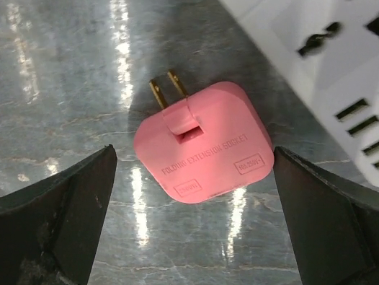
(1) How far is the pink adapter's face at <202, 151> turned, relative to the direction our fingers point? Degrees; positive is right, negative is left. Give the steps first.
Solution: Normal (right, down, forward): (-0.10, 0.53, -0.84)
Fingers: (0.01, -0.82, 0.58)
Result: -5
